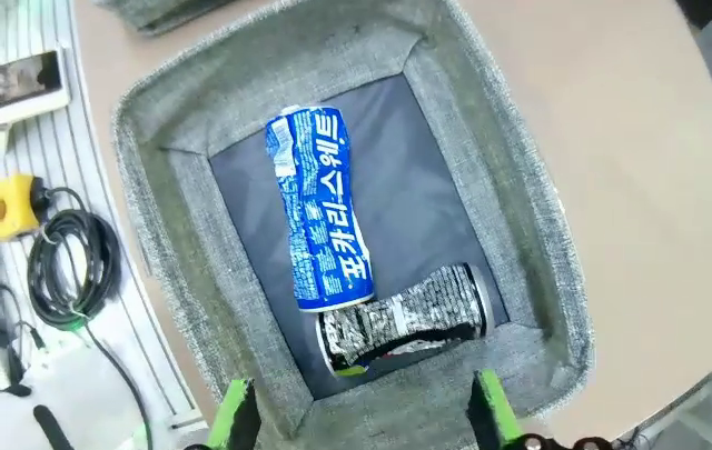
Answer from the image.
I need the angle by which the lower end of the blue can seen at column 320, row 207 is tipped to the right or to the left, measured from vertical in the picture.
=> to the right by 11 degrees
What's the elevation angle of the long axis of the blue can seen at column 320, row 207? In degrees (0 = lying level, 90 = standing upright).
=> 1 degree
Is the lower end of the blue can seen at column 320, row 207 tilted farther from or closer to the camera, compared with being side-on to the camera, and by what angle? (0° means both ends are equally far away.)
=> closer to the camera by 4 degrees
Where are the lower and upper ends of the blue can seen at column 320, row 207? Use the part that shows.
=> column 341, row 307 and column 300, row 106
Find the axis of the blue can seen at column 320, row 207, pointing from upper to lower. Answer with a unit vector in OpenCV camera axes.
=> [0.20, 0.98, -0.01]
